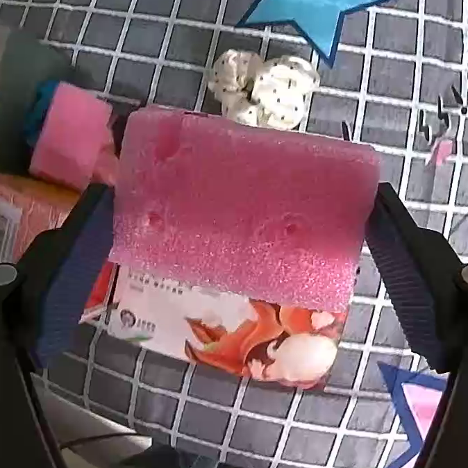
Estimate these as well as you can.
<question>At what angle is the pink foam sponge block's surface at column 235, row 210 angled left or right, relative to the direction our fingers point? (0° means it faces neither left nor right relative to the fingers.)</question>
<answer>9° left</answer>
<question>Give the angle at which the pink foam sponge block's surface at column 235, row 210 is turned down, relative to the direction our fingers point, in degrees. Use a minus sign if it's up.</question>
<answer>-19</answer>
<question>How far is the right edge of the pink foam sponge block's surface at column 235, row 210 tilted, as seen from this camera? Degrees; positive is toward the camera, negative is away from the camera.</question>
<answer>9</answer>
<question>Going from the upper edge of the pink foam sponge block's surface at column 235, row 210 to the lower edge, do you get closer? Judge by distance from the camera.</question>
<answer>no</answer>
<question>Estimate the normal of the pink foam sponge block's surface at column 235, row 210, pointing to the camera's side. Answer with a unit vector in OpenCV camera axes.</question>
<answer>x=-0.16, y=0.29, z=-0.94</answer>
